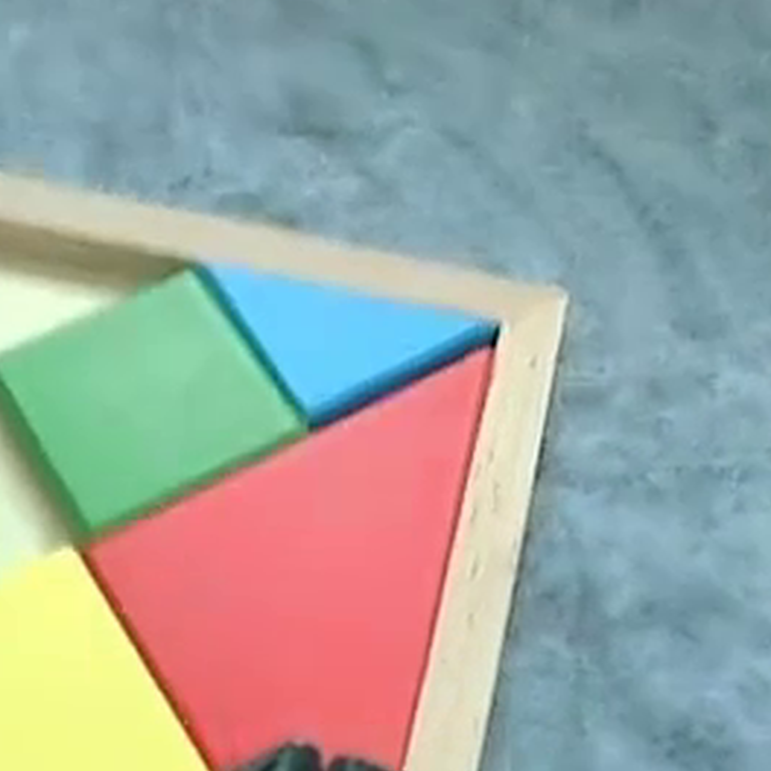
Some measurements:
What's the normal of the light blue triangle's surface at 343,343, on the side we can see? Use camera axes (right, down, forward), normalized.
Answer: [0.07, -0.60, -0.80]
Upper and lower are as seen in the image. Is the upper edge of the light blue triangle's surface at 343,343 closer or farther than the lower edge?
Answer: farther
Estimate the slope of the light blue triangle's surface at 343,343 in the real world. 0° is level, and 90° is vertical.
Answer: 2°
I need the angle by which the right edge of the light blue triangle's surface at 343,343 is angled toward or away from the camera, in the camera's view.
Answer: away by 3°
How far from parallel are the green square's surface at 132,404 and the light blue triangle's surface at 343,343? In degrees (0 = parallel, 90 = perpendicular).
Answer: 1°
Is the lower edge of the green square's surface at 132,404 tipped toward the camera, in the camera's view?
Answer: yes
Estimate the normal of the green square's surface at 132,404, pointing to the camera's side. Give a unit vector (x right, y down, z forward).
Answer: [0.06, -0.58, -0.81]
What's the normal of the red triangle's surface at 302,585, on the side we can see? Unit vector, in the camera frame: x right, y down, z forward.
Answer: [0.06, -0.57, -0.82]
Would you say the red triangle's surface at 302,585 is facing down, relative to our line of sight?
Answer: no
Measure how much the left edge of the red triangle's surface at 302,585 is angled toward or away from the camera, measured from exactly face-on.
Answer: 0°
